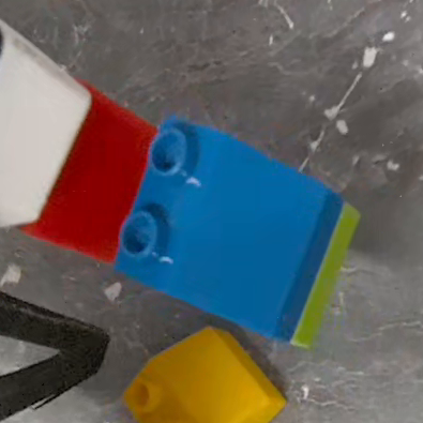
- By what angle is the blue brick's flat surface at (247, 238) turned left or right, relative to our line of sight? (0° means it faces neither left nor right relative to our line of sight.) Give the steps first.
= Normal (right, down, forward): [0.22, -0.03, -0.98]
Result: 15 degrees right
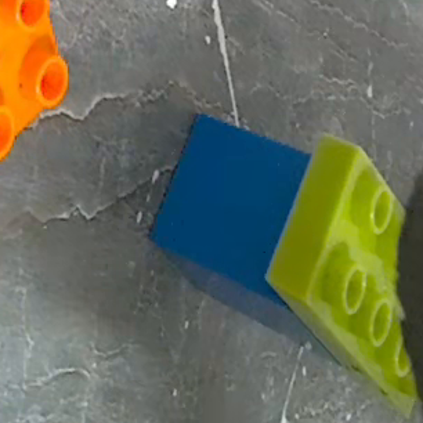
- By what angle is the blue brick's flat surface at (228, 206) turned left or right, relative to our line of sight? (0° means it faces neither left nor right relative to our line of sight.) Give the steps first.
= Normal (right, down, forward): [-0.40, -0.29, -0.87]
Result: 24 degrees left
